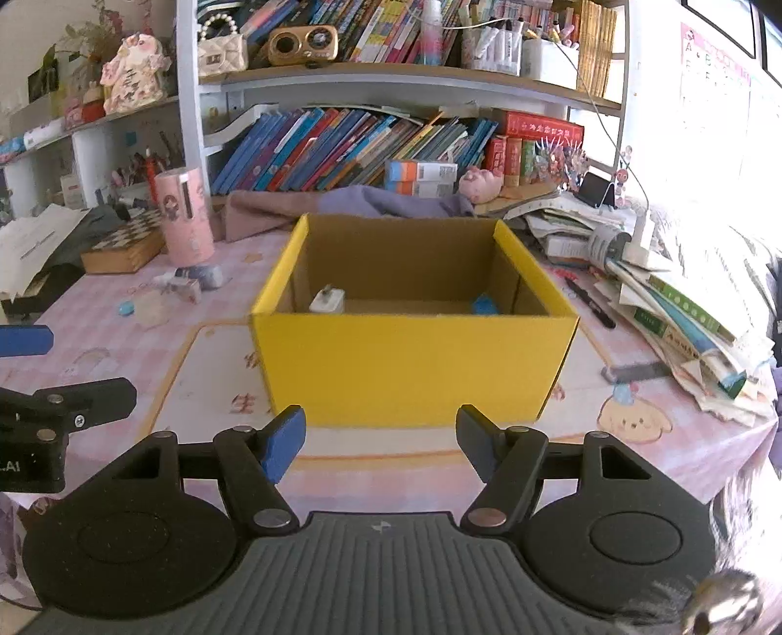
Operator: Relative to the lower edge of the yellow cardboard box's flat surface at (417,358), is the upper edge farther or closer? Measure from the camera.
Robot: closer
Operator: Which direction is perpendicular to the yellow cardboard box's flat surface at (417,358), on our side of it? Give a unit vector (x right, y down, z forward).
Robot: [0.05, 0.57, -0.82]
